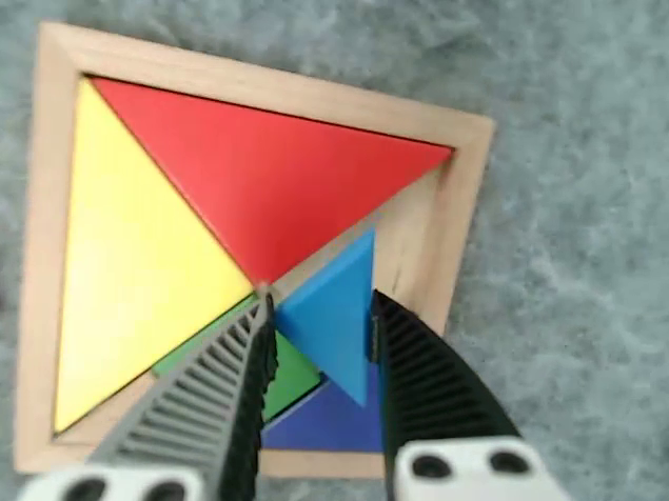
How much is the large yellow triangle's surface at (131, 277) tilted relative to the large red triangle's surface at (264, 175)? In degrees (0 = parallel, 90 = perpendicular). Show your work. Normal (right, down, forward): [0.19, 0.18, -0.96]
Other normal: [0.19, 0.19, -0.96]
Result: 0 deg
